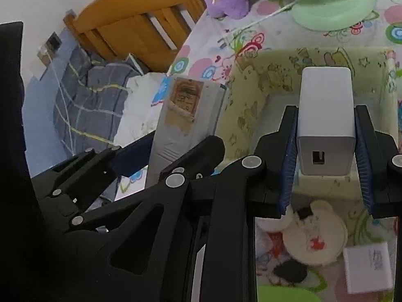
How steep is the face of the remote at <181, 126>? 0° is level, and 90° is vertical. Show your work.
Normal (right, down, forward): (-0.56, -0.10, -0.83)
Up: (-0.55, -0.38, -0.74)
Result: 17 degrees.
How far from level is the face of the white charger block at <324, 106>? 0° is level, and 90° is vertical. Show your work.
Normal (right, down, forward): (-0.42, -0.44, -0.79)
Up: (-0.55, -0.38, -0.74)
Result: 9 degrees.
